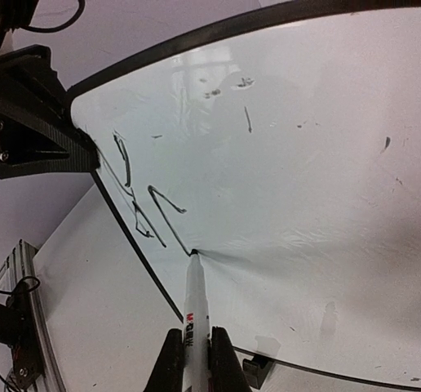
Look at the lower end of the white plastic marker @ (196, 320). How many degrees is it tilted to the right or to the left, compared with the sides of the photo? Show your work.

Ends: lower (197, 391); upper (195, 250)
Result: To the right by 1°

